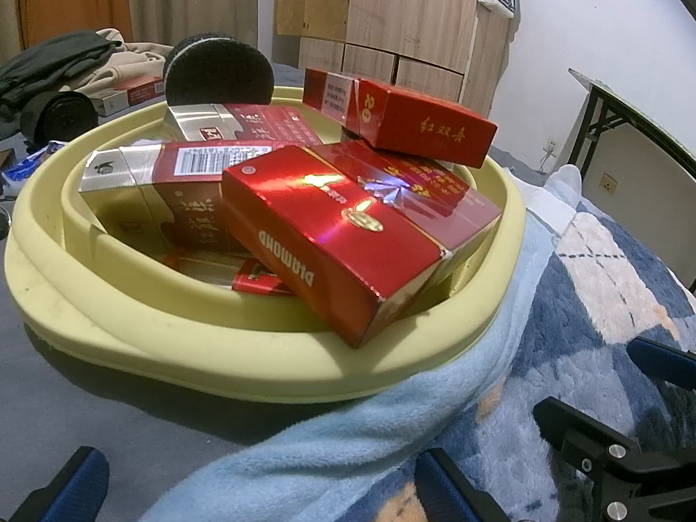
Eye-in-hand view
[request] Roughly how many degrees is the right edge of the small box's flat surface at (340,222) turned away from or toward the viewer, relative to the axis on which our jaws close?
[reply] away from the viewer by 1°
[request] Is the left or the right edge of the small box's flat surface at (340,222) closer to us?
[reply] the left edge
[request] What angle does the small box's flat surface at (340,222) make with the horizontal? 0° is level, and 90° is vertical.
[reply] 7°
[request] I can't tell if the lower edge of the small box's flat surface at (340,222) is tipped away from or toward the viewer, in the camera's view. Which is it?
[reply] toward the viewer
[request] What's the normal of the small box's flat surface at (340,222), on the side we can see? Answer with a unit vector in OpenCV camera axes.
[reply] [0.24, -0.65, -0.72]
